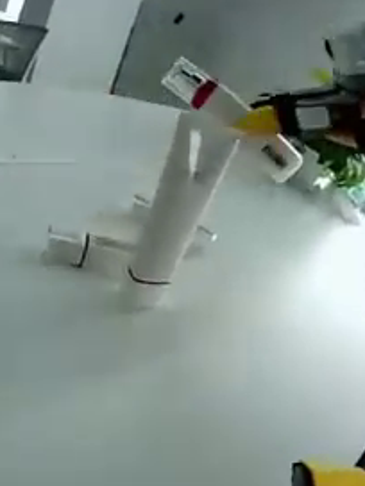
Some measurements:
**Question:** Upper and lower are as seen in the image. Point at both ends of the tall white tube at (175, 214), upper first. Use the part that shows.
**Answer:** (215, 122) and (134, 306)

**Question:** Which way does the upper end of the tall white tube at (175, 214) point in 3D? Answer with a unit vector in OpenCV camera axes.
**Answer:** (0.39, -0.82, -0.43)

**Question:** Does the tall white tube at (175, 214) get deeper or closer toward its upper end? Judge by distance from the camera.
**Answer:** Closer.

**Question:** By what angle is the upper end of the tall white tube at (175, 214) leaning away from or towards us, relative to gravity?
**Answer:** 2° away.

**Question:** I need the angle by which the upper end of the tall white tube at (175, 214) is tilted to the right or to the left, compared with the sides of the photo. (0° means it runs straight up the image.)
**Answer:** 24° right.

